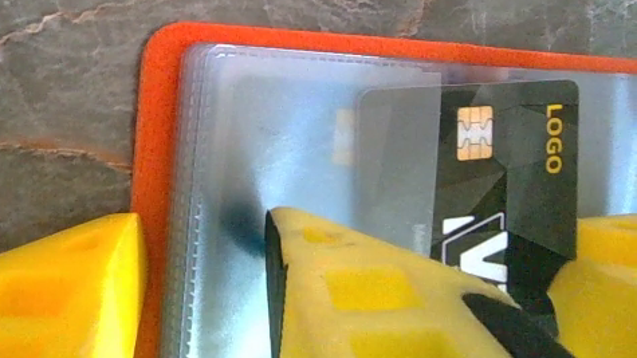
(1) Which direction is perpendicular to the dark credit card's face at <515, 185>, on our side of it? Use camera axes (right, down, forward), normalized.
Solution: (0.44, 0.25, -0.86)
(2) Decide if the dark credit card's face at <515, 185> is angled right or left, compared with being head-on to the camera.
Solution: Right.
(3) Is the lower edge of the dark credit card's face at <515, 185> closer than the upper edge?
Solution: No.
